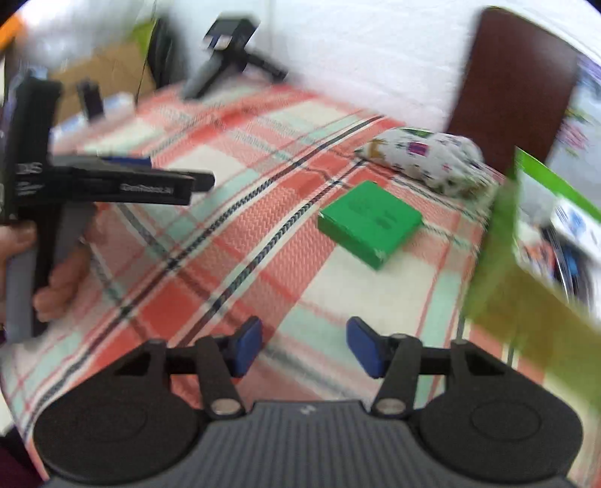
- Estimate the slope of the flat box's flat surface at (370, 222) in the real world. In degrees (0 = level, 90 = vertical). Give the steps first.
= Normal (right, down, forward): x=0.02, y=-0.65, z=-0.76
Up: x=0.06, y=-0.66, z=-0.75
Result: 2 deg
